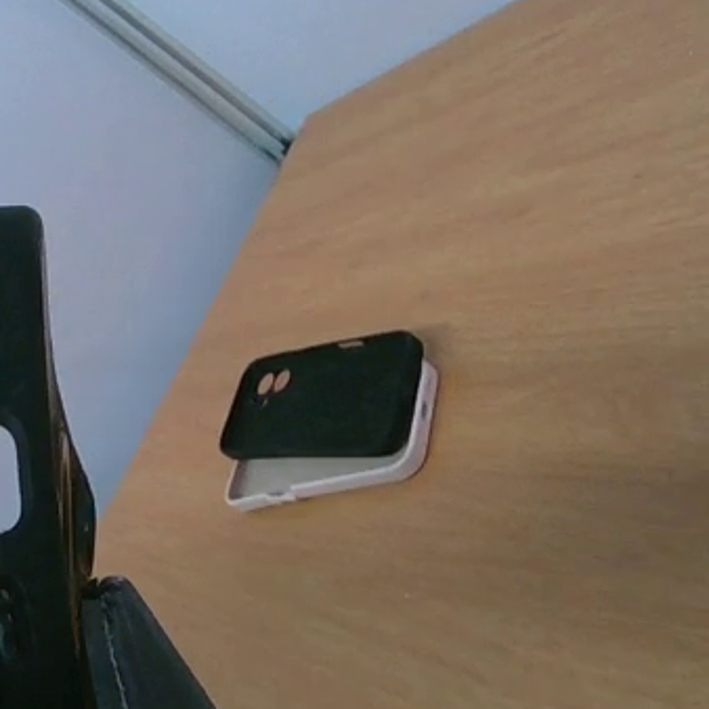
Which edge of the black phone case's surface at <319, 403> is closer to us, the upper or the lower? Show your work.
Normal (right, down, forward): [-0.67, -0.50, -0.55]
Result: the lower edge
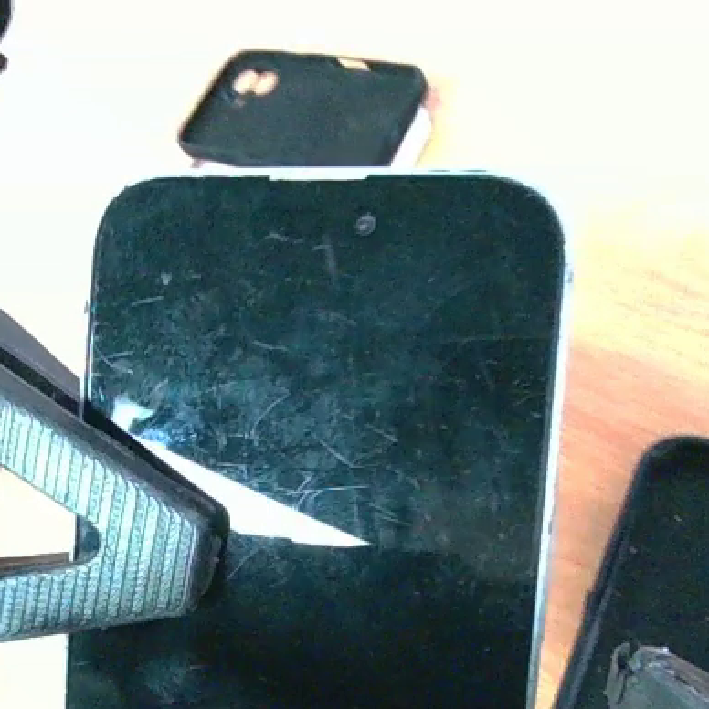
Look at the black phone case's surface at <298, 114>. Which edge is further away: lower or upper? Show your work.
Normal (right, down, forward): [-0.39, -0.50, -0.77]
Result: the upper edge
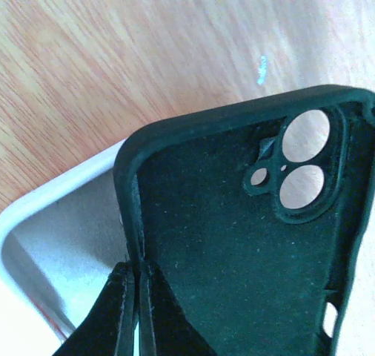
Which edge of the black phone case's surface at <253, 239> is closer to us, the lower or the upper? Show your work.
Normal (right, down, forward): [0.45, 0.33, -0.83]
Result: the upper edge
